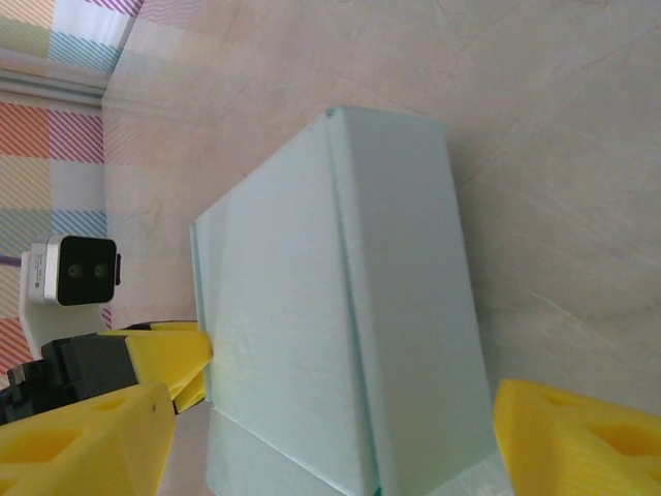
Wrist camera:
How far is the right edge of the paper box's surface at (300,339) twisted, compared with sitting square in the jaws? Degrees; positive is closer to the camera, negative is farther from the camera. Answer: 57
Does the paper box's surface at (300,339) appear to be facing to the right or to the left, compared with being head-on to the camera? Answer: Left
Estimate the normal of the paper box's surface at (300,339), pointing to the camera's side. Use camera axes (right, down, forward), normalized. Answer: (-0.83, 0.03, -0.55)
